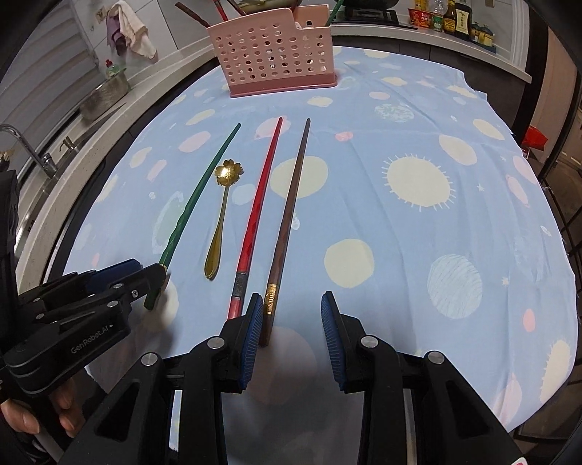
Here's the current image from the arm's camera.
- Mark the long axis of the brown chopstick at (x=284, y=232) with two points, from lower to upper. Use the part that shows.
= (x=261, y=347) and (x=309, y=118)
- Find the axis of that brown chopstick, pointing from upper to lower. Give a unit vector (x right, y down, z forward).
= [-0.16, 0.85, -0.51]
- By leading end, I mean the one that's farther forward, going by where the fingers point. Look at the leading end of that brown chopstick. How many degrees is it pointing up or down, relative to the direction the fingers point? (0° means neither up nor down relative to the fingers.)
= Up by 47°
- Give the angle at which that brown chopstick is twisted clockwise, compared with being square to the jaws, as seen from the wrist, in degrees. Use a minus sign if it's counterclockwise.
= 12
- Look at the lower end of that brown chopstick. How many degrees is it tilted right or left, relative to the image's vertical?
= Left by 12°
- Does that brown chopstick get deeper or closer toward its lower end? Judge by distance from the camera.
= Closer
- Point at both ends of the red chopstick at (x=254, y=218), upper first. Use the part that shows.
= (x=281, y=117) and (x=233, y=321)
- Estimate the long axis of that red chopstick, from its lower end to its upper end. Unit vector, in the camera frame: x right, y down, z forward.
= [0.10, -0.84, 0.53]
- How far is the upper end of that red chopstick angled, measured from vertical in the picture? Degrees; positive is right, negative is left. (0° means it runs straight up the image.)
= 13
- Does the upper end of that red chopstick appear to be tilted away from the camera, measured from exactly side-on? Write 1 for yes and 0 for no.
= 1
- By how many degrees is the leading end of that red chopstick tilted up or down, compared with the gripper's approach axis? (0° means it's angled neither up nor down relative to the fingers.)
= Up by 46°
